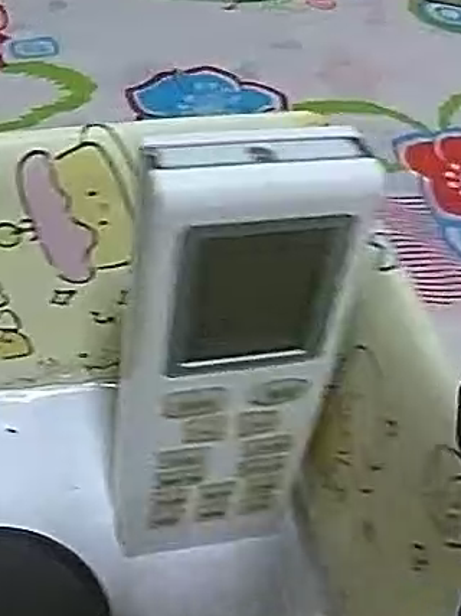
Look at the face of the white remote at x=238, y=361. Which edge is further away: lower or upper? lower
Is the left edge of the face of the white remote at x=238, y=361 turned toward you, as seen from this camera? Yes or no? yes
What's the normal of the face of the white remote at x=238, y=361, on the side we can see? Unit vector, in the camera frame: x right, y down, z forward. (0.25, 0.67, -0.70)
